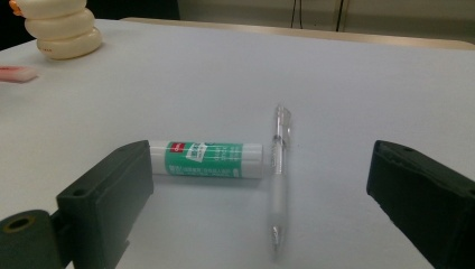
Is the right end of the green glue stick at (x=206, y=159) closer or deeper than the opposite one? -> Closer.
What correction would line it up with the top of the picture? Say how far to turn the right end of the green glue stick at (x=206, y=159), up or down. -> Turn it up by 2°.
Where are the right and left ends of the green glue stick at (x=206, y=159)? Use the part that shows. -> (x=262, y=161) and (x=148, y=158)
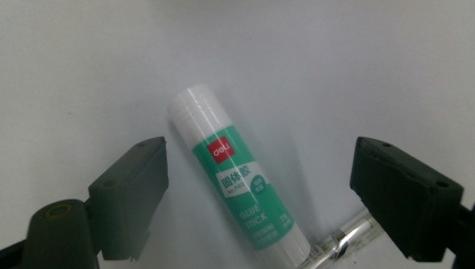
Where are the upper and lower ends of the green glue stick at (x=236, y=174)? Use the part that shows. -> (x=184, y=90) and (x=294, y=267)
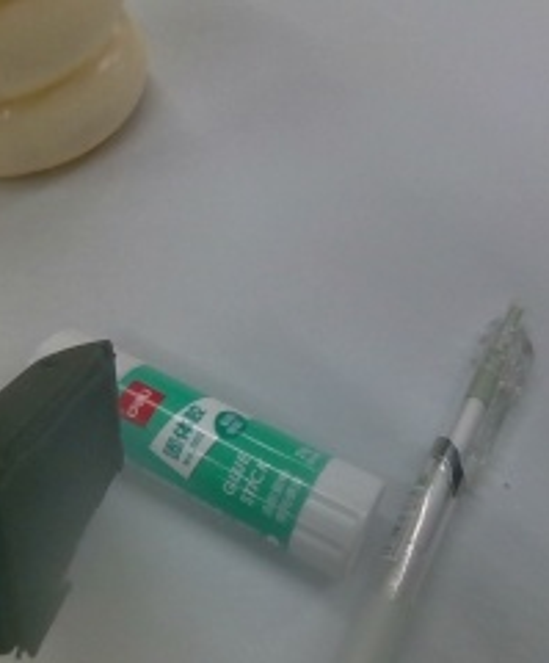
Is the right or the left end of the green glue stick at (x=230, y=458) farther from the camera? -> The left end.
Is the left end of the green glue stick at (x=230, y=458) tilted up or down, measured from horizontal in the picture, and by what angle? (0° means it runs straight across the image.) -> Up by 31°.
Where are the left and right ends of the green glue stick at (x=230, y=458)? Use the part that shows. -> (x=98, y=377) and (x=363, y=539)
